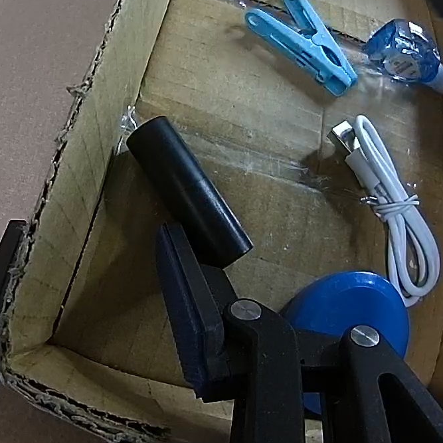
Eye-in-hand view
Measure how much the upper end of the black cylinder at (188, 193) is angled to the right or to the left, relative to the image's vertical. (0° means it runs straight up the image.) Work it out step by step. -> Ends: upper (143, 122); lower (232, 264)
Result: Left by 32°
